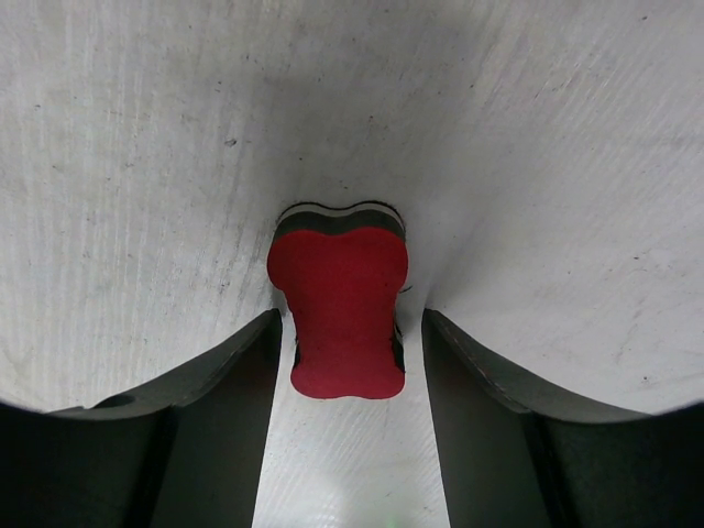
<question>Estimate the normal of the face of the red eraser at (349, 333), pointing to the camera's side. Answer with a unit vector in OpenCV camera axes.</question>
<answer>(-0.06, 0.57, -0.82)</answer>
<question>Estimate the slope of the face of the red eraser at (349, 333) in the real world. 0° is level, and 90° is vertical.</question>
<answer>3 degrees.</answer>
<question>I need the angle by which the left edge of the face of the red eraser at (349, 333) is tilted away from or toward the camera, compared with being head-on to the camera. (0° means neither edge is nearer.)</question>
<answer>5 degrees away from the camera.</answer>
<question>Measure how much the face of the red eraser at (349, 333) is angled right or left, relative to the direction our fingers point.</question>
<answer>3 degrees left.</answer>
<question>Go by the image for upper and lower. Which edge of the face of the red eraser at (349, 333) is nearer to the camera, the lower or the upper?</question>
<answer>The upper edge.</answer>
